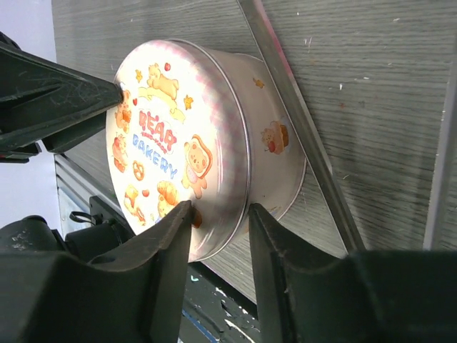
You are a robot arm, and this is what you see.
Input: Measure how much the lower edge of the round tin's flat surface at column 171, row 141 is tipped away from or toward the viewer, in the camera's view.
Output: Away by 6 degrees.
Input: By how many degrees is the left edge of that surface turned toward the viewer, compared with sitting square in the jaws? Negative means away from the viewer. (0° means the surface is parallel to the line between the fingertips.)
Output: -44
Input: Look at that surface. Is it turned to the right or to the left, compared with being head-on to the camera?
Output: Left.
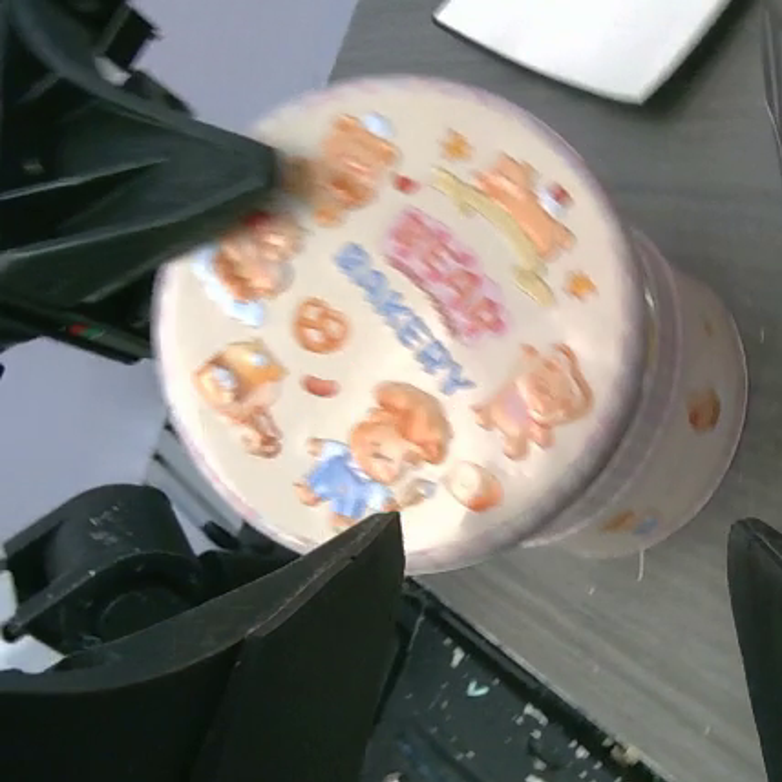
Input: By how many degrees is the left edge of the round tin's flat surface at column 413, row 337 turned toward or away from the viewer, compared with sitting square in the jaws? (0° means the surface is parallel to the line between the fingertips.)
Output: Away by 3 degrees.
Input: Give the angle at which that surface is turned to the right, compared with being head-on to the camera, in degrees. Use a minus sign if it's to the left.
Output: -16
